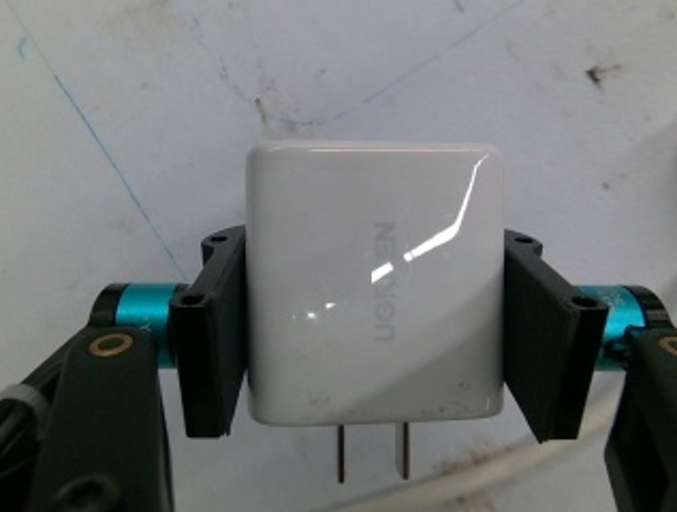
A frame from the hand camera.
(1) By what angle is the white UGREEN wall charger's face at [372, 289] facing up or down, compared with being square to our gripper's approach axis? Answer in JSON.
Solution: {"direction": "up", "degrees": 16}
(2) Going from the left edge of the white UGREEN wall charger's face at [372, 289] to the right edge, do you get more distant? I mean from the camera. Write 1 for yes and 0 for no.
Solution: 1
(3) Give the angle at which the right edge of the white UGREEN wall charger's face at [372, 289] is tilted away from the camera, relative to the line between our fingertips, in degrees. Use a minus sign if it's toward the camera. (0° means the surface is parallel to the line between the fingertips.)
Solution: 4
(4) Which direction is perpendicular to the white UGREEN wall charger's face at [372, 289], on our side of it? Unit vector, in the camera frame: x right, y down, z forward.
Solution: (0.11, 0.02, -0.99)
